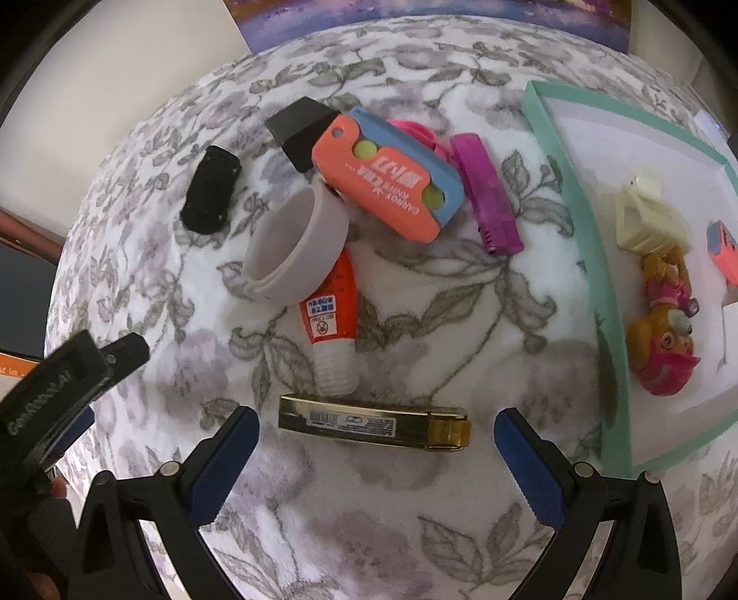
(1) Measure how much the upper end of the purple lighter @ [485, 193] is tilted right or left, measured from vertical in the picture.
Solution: 18 degrees left
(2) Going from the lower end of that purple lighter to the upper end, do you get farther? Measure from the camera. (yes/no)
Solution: yes
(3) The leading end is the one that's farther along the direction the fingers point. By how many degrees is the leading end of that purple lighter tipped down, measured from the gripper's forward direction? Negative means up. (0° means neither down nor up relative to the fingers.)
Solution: -63
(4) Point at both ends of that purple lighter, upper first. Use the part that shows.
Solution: [462, 132] and [504, 257]
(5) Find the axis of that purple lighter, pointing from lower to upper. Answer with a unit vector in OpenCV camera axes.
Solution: [-0.06, -0.95, 0.30]
